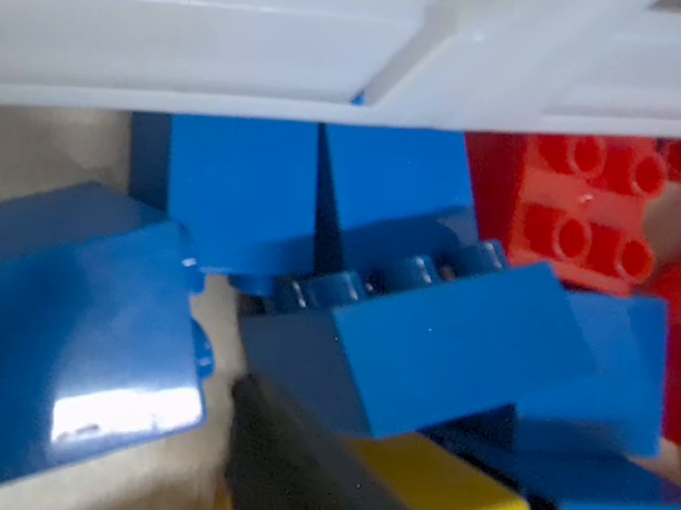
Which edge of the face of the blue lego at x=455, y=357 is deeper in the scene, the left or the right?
right
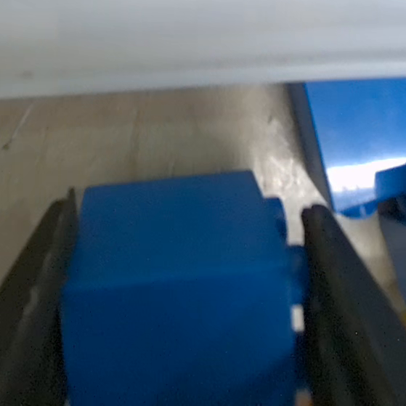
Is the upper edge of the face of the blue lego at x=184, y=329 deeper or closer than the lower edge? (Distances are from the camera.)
closer
